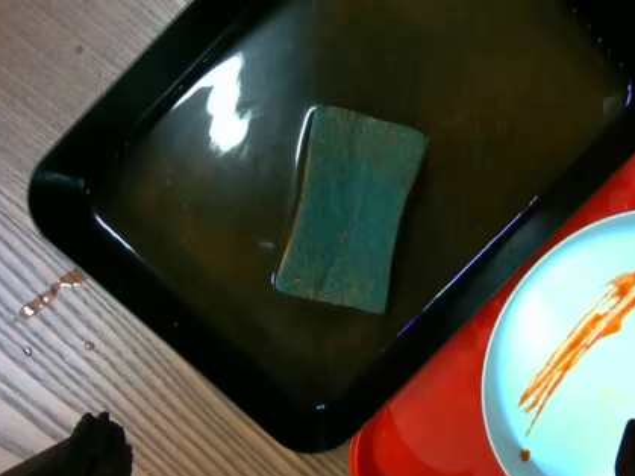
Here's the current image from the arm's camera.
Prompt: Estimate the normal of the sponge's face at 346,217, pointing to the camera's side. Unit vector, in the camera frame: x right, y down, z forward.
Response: (-0.10, 0.07, -0.99)

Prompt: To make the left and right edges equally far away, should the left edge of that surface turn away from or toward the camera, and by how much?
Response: Turn it toward the camera by 2 degrees.

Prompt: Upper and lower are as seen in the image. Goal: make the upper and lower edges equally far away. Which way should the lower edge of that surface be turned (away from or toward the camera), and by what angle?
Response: Turn it toward the camera by 1 degree.

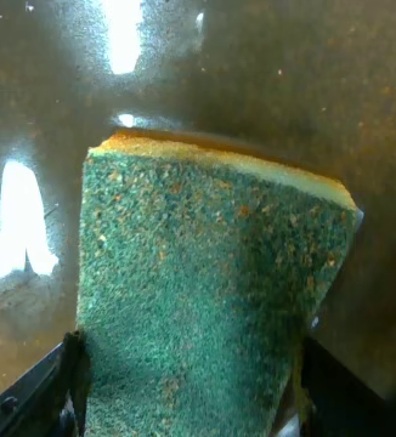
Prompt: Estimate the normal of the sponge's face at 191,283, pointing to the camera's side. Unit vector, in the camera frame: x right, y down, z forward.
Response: (-0.08, 0.33, -0.94)

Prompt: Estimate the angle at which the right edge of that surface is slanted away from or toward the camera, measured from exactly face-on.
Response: Toward the camera by 6 degrees.

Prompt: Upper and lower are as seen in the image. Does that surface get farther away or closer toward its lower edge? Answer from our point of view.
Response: Farther away.

